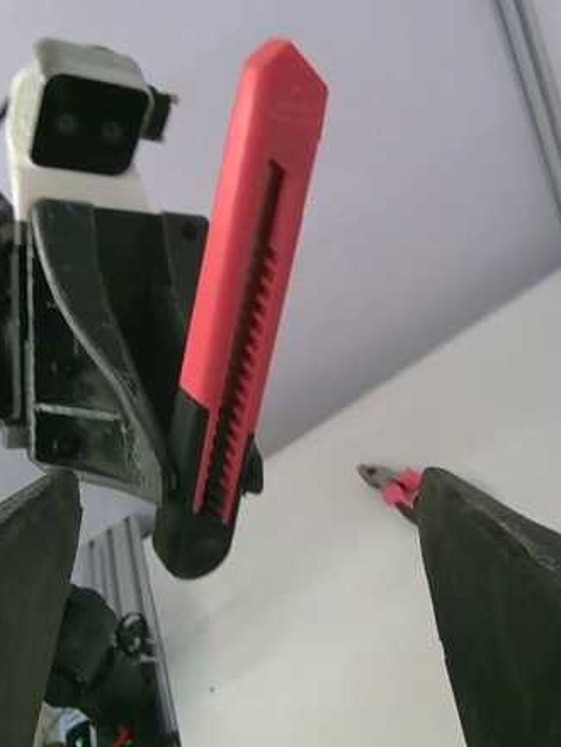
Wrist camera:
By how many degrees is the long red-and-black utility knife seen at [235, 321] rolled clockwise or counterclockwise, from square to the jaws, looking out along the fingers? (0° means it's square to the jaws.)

CW by 10°

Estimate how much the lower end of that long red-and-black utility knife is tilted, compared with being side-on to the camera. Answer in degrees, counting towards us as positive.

-24

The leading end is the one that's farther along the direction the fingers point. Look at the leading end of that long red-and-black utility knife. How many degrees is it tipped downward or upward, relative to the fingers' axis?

up by 67°

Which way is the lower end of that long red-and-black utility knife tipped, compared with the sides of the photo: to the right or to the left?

left

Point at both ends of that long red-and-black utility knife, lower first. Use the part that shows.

[191, 579] and [283, 40]

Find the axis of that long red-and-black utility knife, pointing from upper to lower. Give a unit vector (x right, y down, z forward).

(-0.19, 0.89, 0.41)

